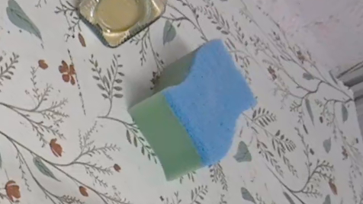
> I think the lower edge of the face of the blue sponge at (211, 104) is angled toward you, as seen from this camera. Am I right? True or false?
true
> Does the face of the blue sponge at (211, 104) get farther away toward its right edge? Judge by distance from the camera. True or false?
true
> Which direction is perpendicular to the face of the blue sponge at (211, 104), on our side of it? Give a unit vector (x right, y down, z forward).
(0.80, -0.42, -0.43)
